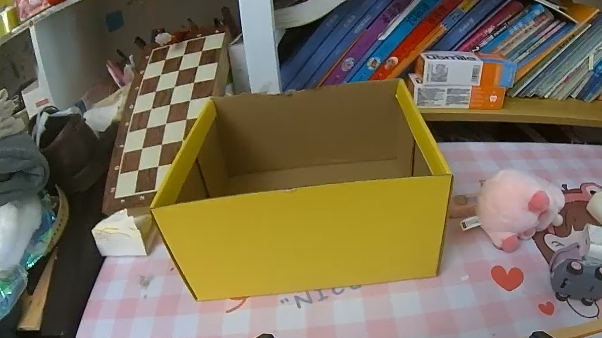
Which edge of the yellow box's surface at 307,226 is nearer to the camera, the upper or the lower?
Upper
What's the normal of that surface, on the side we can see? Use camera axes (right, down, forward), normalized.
x=-0.03, y=0.55, z=-0.83
